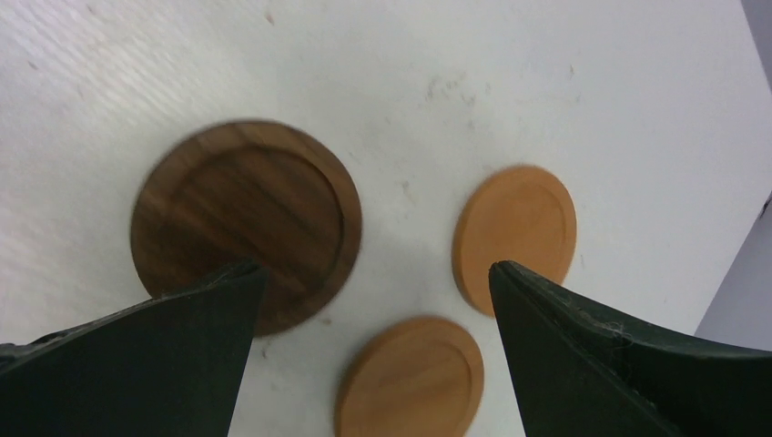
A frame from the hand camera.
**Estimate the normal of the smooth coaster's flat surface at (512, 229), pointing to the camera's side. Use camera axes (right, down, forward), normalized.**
x=0.44, y=0.15, z=-0.89

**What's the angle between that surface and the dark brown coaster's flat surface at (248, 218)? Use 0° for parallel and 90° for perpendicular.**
1 degree

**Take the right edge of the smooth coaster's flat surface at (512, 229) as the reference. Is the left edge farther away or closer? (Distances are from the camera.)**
closer

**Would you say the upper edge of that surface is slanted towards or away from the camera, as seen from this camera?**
towards

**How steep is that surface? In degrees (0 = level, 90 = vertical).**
1 degree

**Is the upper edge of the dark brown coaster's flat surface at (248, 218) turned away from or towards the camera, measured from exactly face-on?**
towards

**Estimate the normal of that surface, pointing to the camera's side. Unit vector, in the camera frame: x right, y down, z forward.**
x=0.45, y=0.16, z=-0.88

